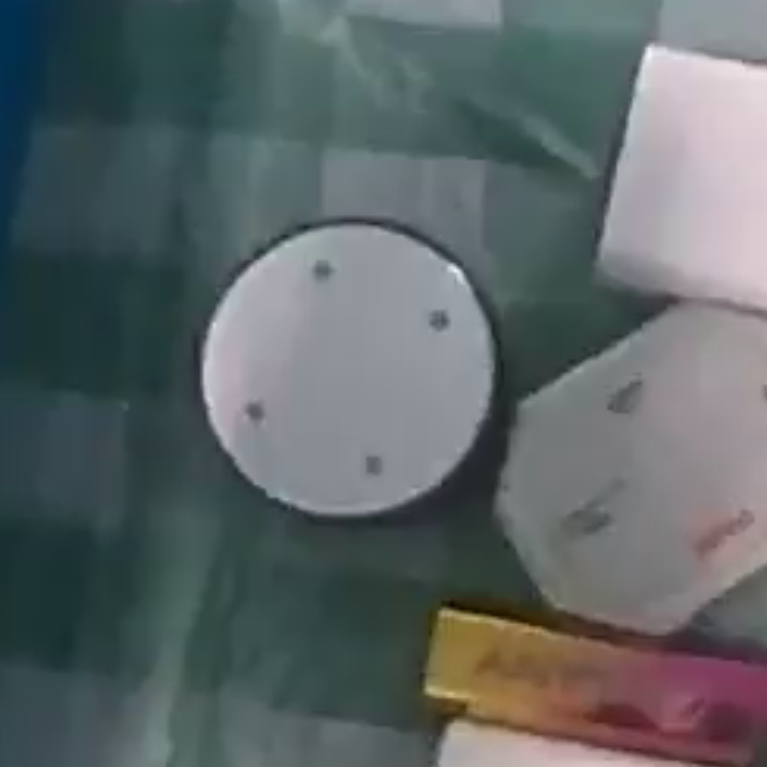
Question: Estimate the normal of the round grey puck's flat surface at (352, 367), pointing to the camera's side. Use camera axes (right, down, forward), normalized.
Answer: x=-0.19, y=-0.17, z=-0.97

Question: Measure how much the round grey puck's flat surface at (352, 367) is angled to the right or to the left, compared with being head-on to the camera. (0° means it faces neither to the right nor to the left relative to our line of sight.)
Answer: 12 deg left

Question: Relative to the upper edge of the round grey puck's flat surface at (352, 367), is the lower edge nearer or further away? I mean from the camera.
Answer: nearer

